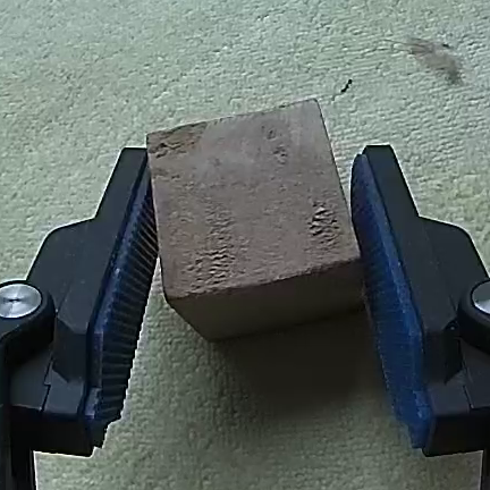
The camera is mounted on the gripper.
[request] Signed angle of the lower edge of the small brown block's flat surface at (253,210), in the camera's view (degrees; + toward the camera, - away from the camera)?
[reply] 21
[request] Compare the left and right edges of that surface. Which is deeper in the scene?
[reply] Left
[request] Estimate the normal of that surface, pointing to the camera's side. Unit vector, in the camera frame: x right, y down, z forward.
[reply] x=-0.16, y=-0.31, z=-0.94
